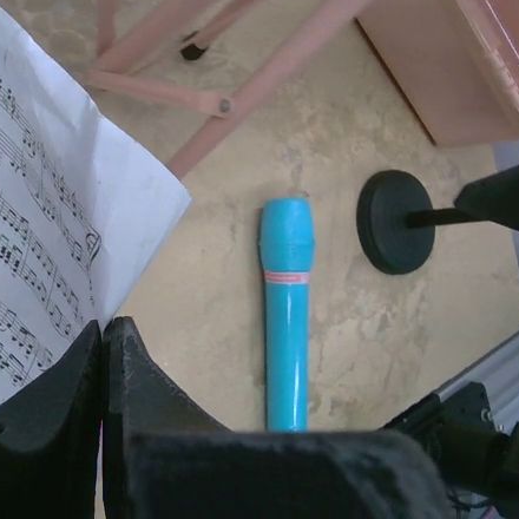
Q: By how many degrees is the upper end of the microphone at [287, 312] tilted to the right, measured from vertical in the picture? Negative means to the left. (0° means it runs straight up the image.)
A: 1
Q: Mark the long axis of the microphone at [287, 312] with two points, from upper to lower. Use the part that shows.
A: [288, 198] and [286, 432]
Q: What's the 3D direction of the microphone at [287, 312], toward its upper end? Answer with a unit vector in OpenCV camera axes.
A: (0.01, -1.00, -0.04)
